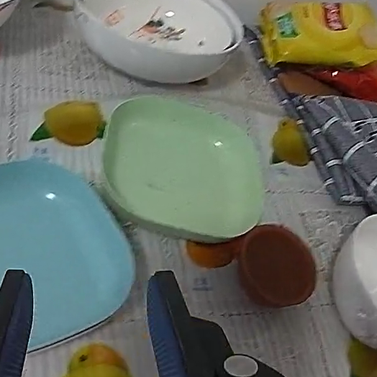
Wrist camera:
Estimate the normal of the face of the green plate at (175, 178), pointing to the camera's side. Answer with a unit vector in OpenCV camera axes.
[0.35, -0.59, -0.73]
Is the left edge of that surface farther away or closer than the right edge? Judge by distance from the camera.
closer
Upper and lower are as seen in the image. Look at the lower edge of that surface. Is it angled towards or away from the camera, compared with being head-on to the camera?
towards
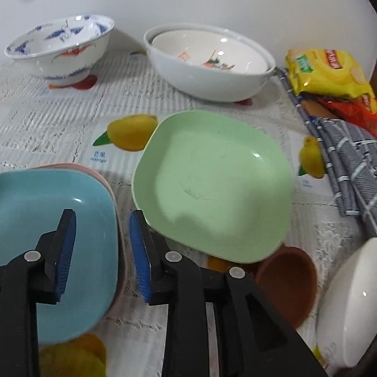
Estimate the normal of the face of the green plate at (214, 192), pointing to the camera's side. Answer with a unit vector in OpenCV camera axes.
[0.19, -0.49, -0.85]
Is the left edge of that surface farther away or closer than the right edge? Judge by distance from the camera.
closer
